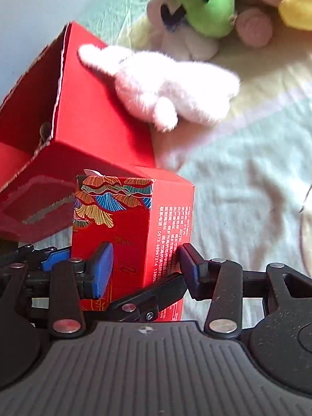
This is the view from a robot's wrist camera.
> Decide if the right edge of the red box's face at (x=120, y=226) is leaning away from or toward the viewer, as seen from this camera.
Toward the viewer
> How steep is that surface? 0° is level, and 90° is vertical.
22 deg
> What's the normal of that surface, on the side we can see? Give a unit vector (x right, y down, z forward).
[-0.35, 0.03, -0.94]
